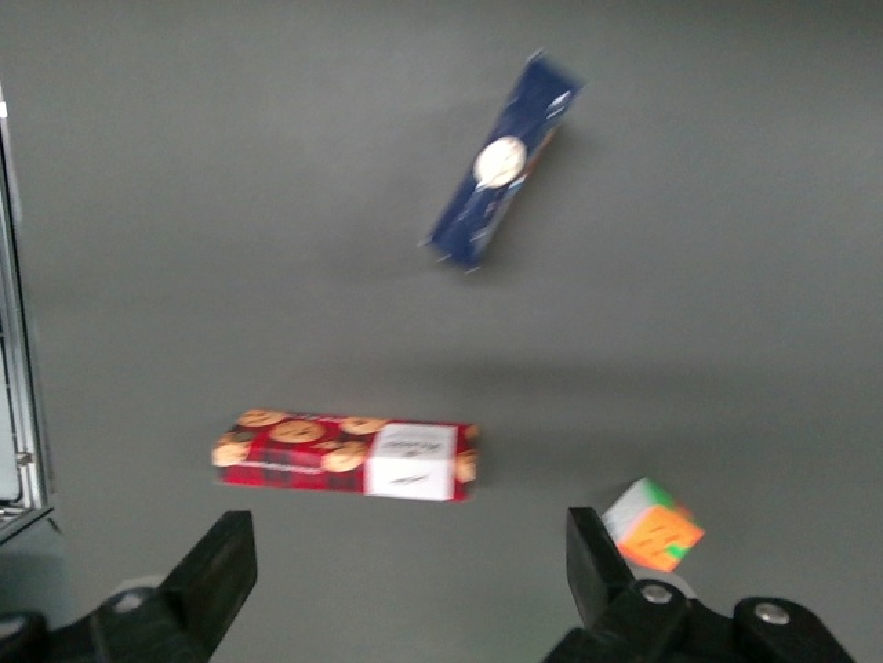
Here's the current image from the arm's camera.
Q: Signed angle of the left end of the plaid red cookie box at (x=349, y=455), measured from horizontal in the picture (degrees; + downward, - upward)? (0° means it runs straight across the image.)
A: -5
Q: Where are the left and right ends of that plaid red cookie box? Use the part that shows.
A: (x=214, y=443) and (x=476, y=466)
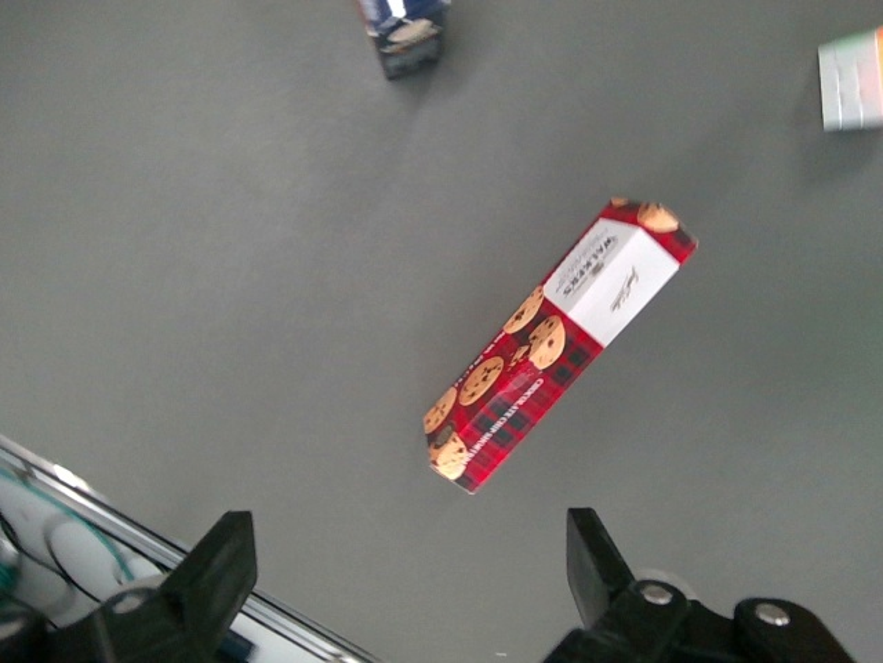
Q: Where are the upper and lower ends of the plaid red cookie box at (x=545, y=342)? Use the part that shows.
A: (x=663, y=206) and (x=434, y=469)
